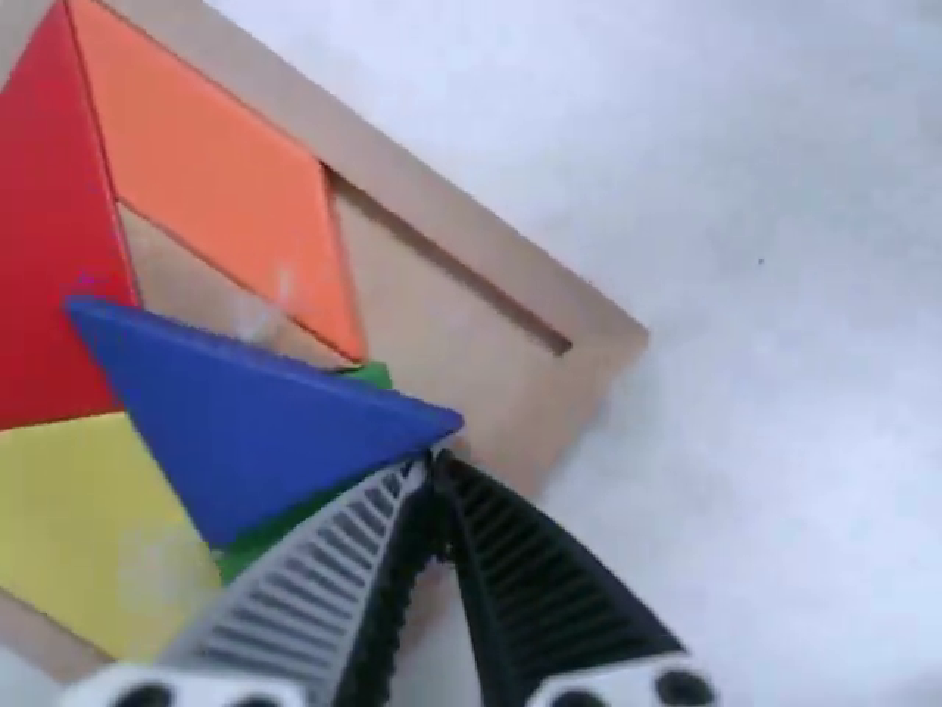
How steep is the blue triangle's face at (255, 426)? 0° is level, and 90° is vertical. 4 deg.
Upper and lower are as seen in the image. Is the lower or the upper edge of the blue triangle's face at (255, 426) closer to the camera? Upper.
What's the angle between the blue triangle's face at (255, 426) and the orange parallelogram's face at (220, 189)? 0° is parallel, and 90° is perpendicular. 4 deg.
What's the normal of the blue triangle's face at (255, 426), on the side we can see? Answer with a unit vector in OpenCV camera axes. [-0.04, 0.27, -0.96]
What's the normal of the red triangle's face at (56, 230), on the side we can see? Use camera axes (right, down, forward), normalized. [-0.01, 0.19, -0.98]
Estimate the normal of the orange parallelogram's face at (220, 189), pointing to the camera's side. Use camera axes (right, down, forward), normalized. [-0.01, 0.21, -0.98]
